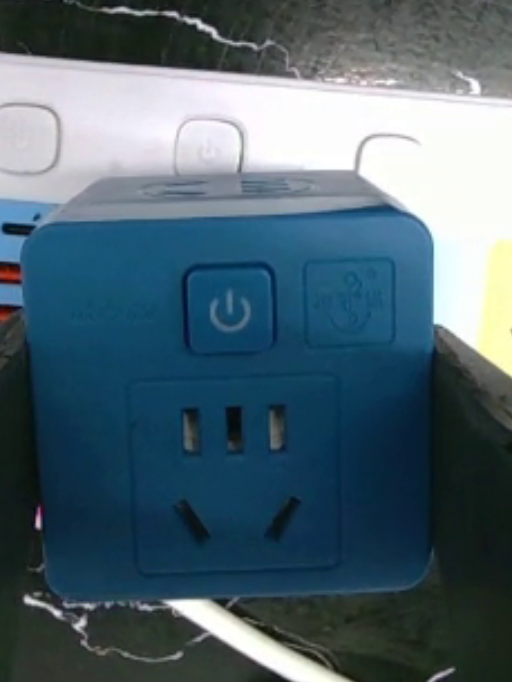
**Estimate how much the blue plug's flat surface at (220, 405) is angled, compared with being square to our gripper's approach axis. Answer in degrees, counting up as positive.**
42

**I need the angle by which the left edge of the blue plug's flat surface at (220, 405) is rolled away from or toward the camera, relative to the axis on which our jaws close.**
2 deg toward

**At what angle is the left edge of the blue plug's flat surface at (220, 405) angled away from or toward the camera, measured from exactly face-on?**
0 deg

